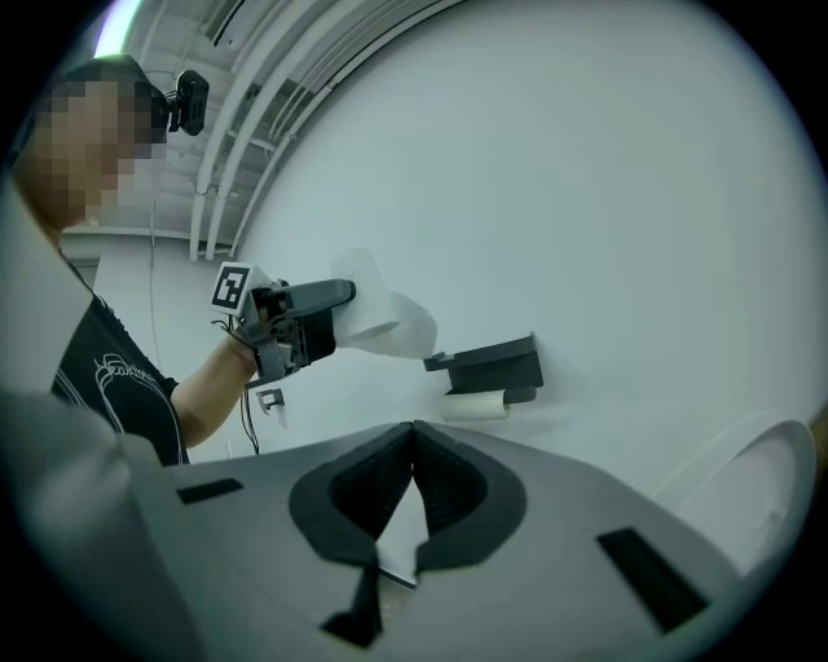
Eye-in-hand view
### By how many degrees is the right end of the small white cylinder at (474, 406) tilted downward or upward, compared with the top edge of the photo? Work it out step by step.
Ends: right (508, 403); left (440, 408)
Result: up by 4°

